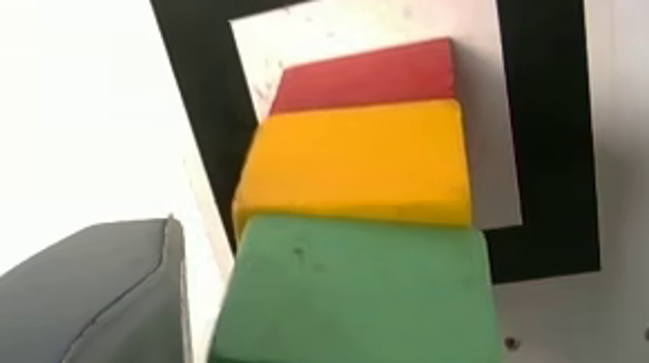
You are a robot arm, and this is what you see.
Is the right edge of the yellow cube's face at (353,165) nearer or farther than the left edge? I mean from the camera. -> Nearer.
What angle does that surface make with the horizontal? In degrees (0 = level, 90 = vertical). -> 89°.
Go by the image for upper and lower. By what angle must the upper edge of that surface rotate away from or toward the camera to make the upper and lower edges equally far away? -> Turn it toward the camera by 63°.
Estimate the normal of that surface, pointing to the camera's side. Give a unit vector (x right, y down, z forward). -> x=-0.11, y=-0.88, z=-0.47
